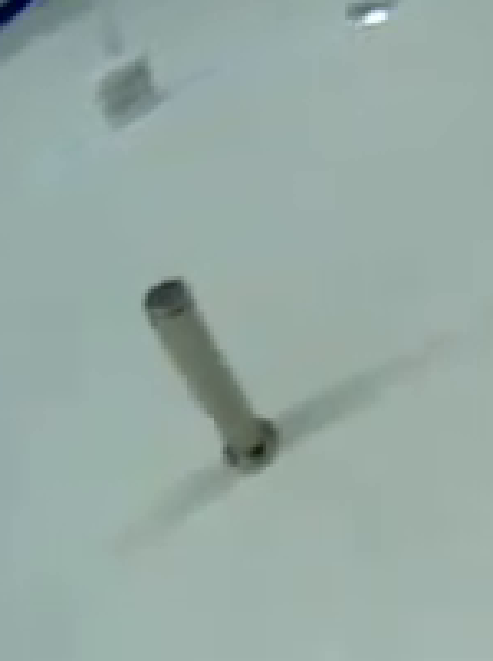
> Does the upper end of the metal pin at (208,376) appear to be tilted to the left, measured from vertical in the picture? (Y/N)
Y
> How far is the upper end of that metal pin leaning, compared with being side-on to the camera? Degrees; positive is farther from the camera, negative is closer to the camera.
-41
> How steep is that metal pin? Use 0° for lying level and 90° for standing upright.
88°
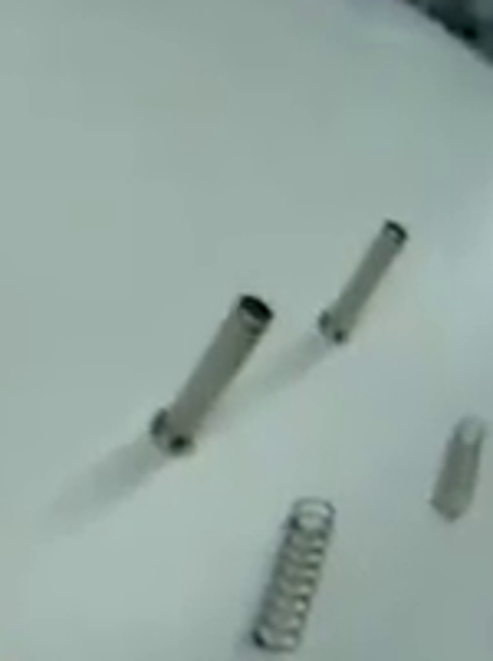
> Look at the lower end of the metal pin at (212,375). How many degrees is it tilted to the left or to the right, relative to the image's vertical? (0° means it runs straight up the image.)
to the left by 34°
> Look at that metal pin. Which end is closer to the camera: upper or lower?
the upper end
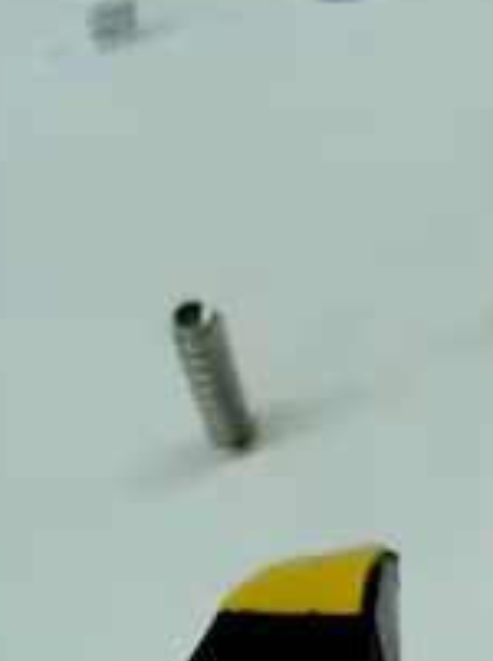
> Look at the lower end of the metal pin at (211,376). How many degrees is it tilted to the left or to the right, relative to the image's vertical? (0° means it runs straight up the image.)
to the right by 17°
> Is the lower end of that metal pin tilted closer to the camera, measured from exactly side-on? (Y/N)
N
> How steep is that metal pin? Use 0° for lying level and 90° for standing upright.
88°
